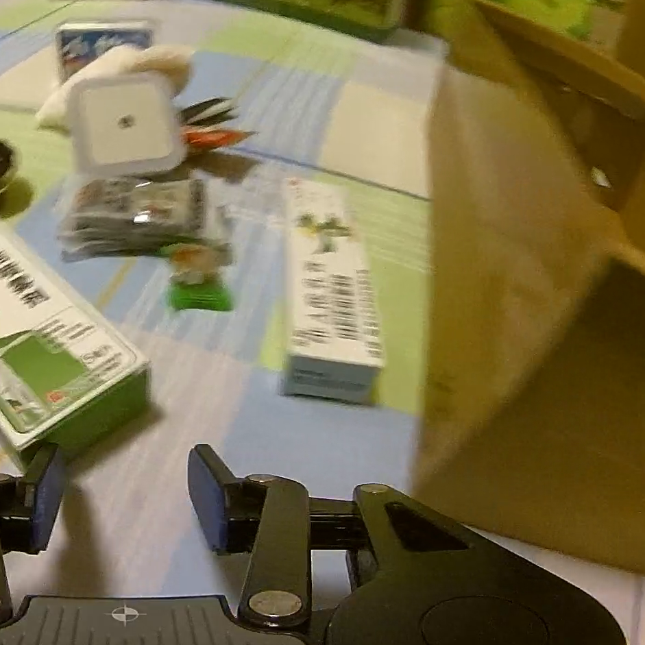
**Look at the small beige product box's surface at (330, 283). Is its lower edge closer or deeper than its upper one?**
closer

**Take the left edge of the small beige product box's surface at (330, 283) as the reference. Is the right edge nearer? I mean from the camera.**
nope

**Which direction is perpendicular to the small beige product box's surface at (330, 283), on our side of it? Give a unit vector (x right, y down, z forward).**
(0.24, -0.67, -0.71)

